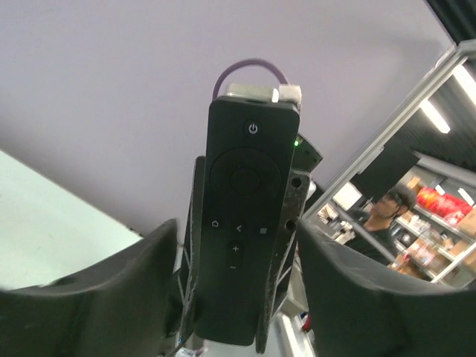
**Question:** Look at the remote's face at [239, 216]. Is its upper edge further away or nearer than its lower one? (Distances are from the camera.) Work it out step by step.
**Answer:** Normal (right, down, forward): (-0.10, 0.41, -0.90)
Result: Nearer

